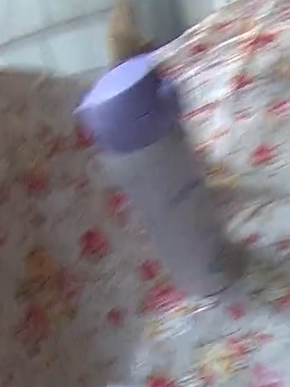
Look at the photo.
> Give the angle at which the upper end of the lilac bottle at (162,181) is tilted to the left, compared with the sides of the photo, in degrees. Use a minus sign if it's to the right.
26
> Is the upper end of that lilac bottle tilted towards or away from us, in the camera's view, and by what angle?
Towards by 34°.
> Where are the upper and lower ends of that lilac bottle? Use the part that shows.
(113,68) and (220,292)
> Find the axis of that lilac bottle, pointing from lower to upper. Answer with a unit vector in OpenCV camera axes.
(-0.42, -0.73, -0.54)
